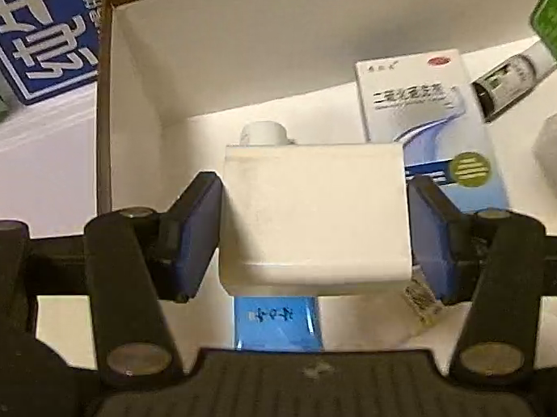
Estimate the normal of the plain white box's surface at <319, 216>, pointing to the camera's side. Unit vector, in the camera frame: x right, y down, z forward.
(-0.10, -0.31, -0.94)
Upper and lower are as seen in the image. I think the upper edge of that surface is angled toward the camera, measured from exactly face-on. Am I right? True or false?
false
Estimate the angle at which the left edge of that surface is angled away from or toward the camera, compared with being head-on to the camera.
away from the camera by 2°
